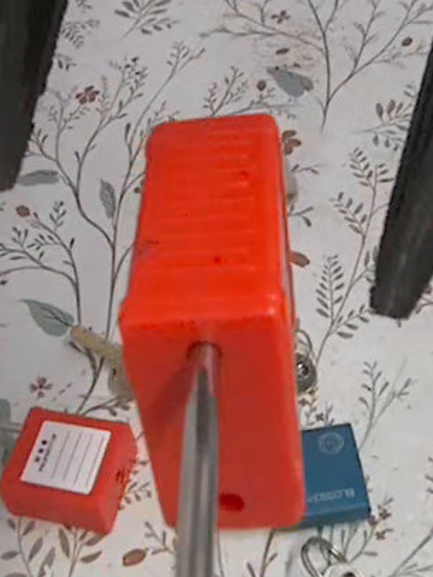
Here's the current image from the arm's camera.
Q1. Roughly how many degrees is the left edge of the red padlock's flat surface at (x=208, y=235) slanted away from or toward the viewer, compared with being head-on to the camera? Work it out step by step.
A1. Normal (right, down, forward): x=-0.08, y=-0.77, z=-0.64
Result: away from the viewer by 8 deg

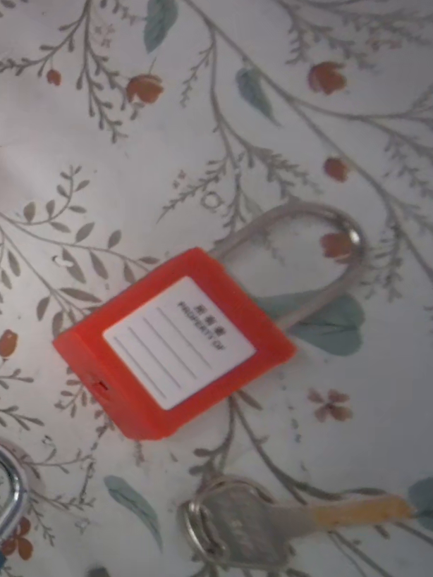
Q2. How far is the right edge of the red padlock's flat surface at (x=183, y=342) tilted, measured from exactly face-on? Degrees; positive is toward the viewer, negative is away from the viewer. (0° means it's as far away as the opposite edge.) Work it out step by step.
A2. Normal (right, down, forward): x=0.48, y=-0.23, z=-0.84
Result: -28

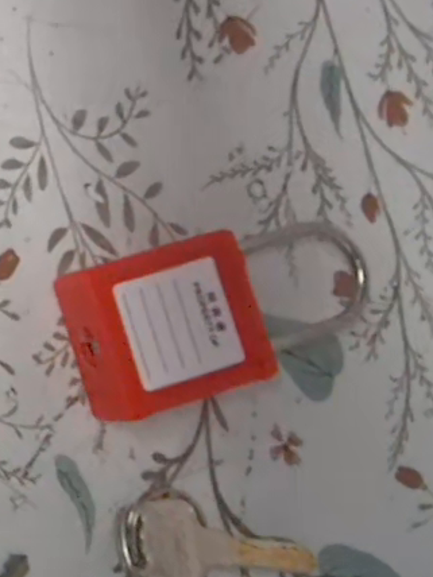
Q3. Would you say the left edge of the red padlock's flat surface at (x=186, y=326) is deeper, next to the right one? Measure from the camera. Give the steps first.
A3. Normal (right, down, forward): x=0.55, y=-0.09, z=-0.83
Result: no

